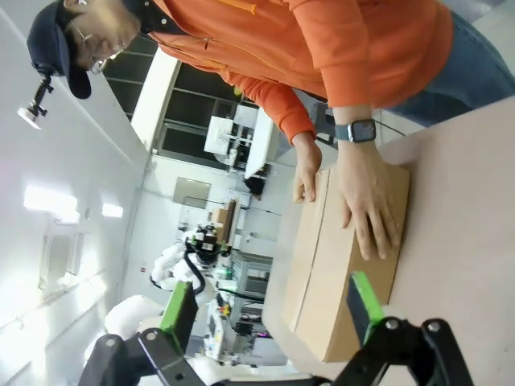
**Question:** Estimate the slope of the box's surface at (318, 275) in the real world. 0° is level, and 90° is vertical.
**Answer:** 1°

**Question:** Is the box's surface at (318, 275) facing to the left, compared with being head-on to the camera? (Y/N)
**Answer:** Y

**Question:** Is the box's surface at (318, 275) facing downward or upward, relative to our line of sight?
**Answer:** up

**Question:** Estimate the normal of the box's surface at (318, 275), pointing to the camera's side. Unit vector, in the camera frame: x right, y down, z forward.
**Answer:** (-0.95, -0.24, -0.20)

